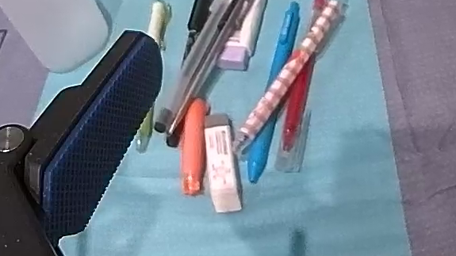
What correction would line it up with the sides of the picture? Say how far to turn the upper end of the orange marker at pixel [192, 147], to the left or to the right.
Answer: Turn it to the left by 3°.
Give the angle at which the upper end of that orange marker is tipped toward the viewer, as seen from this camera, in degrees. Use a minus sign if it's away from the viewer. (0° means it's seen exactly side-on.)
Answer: -22
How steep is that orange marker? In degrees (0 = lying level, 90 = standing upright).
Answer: 4°.
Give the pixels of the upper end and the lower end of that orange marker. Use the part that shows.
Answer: [195, 98] and [191, 195]
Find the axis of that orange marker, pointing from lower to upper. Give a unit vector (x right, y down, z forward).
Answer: [0.04, -0.91, 0.42]
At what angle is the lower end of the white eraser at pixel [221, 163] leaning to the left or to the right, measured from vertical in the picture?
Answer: To the right by 7°.
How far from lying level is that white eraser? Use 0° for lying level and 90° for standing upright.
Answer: 1°.
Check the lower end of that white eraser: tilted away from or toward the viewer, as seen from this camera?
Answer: Toward the viewer.
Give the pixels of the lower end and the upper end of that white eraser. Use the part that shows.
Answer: [227, 212] and [216, 114]
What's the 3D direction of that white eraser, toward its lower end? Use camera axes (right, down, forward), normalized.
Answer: [0.08, 0.86, -0.51]
